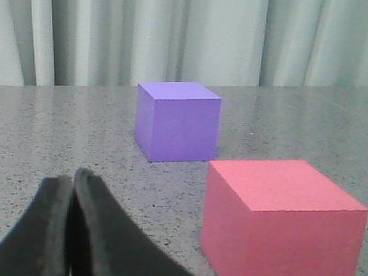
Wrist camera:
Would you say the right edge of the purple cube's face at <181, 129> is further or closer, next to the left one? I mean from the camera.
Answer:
Further
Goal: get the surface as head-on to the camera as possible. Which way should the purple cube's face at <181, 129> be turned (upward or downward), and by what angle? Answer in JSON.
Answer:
{"turn": "up", "degrees": 22}
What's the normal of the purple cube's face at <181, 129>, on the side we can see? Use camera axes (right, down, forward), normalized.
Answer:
(0.32, 0.37, -0.87)
